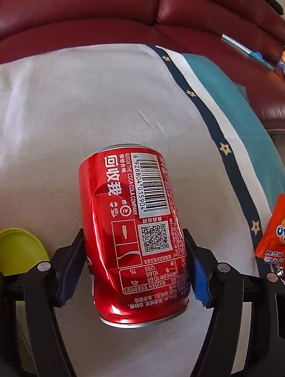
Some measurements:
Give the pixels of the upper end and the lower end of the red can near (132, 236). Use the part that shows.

(122, 144) and (144, 326)

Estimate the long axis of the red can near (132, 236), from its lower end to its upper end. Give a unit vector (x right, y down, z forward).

x=-0.13, y=-0.96, z=0.26

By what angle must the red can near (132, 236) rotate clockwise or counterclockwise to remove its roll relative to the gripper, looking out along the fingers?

Turn it clockwise by 8°

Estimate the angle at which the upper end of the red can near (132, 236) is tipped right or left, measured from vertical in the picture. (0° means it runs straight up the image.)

Left by 7°

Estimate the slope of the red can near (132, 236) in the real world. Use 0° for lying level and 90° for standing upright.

4°

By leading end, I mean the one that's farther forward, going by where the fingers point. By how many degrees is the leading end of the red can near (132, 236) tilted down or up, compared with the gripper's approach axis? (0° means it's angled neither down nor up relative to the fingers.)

Up by 59°

